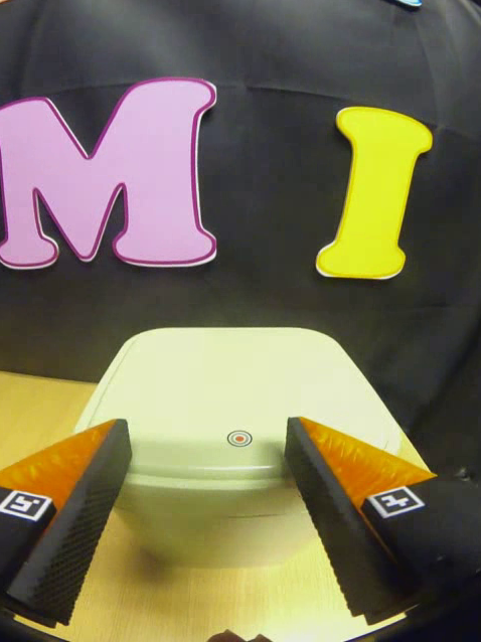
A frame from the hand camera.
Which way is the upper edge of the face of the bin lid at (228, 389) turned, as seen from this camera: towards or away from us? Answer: away from us
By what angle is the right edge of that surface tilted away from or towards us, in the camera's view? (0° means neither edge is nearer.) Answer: 3 deg away from us
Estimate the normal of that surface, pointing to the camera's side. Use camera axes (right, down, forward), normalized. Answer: [0.03, -0.92, -0.39]
